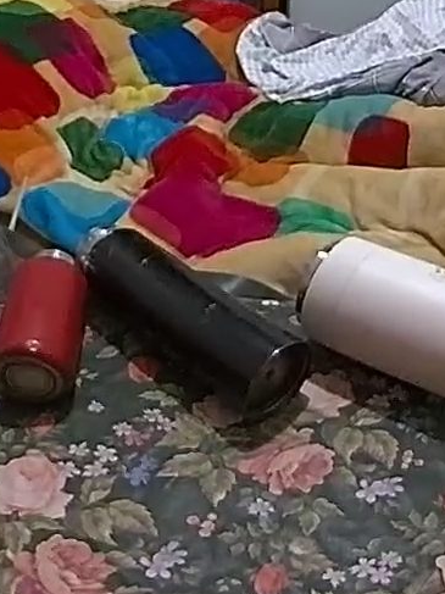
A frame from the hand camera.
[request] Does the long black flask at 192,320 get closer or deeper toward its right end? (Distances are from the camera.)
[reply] closer
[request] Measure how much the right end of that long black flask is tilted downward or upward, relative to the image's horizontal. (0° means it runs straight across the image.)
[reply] 37 deg down
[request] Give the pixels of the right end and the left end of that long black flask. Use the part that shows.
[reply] 296,394 and 90,242
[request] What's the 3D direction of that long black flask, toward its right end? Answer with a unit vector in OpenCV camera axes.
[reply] (0.67, 0.48, -0.56)
